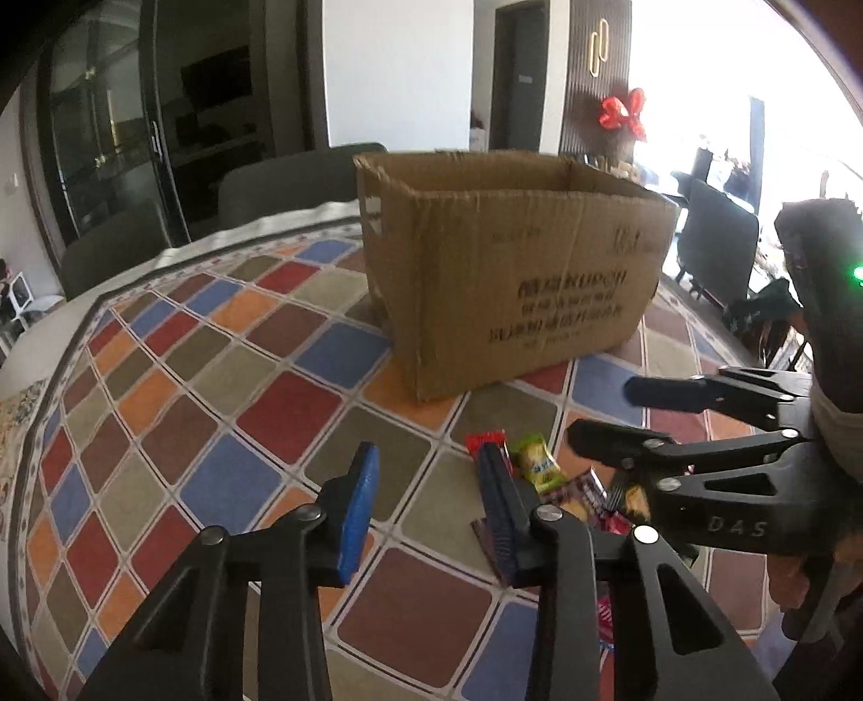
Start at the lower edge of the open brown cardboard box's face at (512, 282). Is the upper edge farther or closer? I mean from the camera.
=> closer
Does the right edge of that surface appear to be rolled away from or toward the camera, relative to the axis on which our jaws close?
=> away
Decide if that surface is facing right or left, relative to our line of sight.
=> right
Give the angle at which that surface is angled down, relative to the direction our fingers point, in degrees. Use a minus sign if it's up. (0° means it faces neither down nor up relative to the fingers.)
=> 31
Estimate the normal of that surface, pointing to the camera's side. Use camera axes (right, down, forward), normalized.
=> x=0.33, y=0.65, z=-0.68
